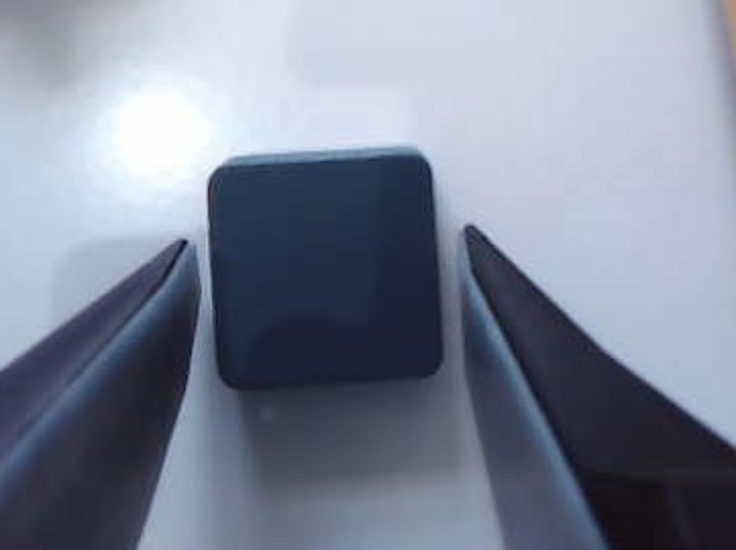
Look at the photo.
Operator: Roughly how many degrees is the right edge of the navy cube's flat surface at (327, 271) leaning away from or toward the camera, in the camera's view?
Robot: 4 deg toward.
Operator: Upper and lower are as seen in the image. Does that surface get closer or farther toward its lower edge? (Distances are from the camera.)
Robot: Farther.
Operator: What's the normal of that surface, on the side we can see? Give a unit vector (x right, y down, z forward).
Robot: (-0.02, 0.19, -0.98)
